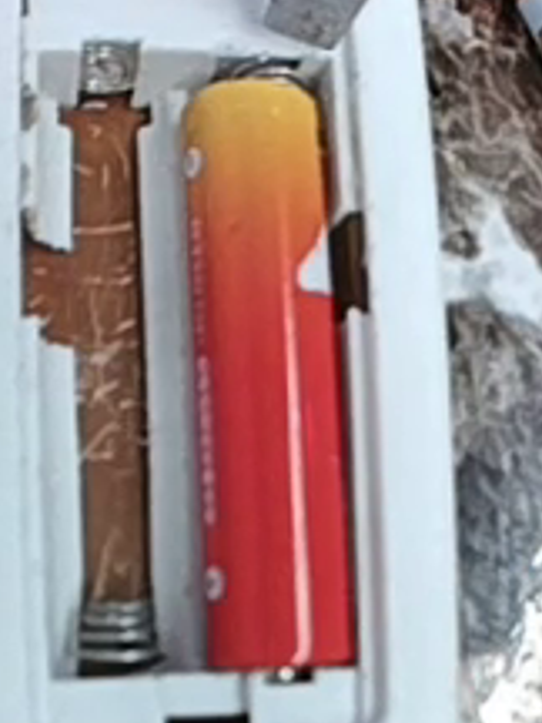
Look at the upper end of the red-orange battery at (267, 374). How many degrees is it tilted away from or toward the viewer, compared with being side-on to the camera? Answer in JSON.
{"direction": "away", "degrees": 12}
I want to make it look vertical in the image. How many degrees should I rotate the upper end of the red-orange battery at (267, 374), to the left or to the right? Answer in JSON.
{"turn": "right", "degrees": 4}
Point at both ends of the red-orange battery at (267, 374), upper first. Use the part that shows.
(245, 77) and (286, 671)
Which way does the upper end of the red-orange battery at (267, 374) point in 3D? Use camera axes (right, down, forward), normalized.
x=-0.06, y=-0.98, z=0.20
